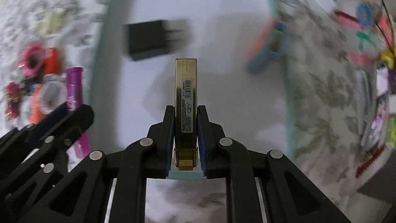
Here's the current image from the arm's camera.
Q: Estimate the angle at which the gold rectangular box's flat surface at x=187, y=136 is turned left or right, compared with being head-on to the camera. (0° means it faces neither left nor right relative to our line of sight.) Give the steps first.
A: Normal (right, down, forward): [0.07, 0.19, -0.98]
Result: 0 deg
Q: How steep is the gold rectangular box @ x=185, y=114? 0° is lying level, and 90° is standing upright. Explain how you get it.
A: Ends: upper x=186, y=58; lower x=185, y=170
Axis, lower to upper (right, down, forward): [0.01, -0.99, -0.14]
Up: [-0.02, -0.03, -1.00]
Result: 10 deg
